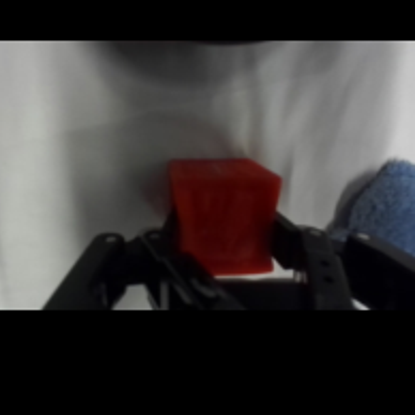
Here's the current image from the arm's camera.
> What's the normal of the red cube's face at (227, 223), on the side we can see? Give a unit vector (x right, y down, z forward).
(0.17, 0.29, -0.94)
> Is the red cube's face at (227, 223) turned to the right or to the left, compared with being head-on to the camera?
Right.
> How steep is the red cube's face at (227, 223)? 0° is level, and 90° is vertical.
3 degrees.
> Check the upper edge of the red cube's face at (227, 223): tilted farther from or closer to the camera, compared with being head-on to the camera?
Closer.
